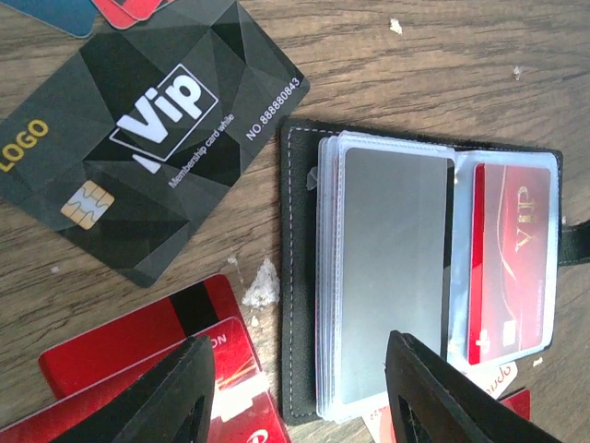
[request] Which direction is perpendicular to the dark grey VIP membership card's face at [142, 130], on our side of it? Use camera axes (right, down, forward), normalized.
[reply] (0.43, 0.04, -0.90)
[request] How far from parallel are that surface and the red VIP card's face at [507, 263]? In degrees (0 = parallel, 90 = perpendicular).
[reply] 0°
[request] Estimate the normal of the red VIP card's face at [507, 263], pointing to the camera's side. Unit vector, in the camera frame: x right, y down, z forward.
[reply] (0.44, 0.05, -0.90)
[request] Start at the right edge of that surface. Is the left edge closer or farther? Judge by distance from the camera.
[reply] Closer
